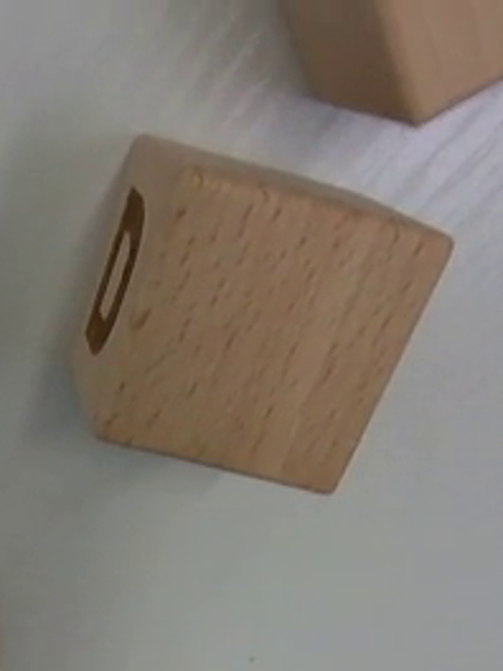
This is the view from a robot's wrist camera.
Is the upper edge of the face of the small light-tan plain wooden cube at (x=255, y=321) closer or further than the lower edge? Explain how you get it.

Normal (right, down, forward): [0.25, 0.28, -0.93]
Result: closer

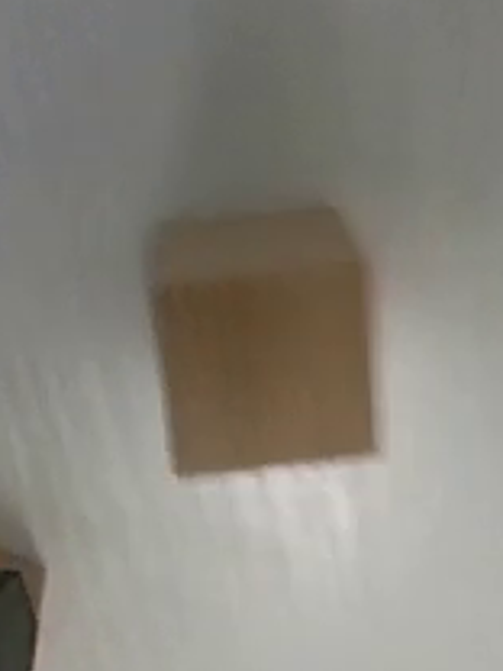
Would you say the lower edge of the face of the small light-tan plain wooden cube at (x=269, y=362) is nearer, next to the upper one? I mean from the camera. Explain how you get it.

Normal (right, down, forward): [0.09, 0.37, -0.92]
Result: no

